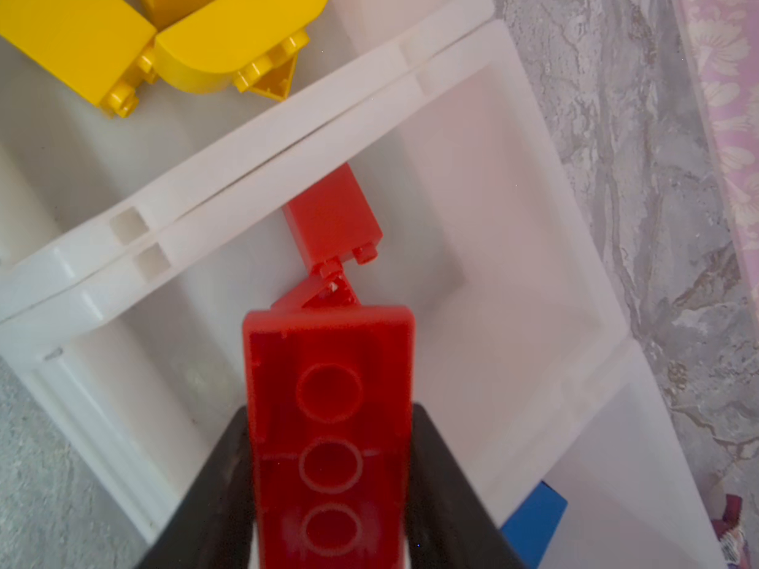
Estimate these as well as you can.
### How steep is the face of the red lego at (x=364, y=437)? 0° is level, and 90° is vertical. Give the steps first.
Normal (right, down, forward): [0.16, 0.35, -0.92]
Up: [0.45, 0.20, -0.87]
Result: 19°.

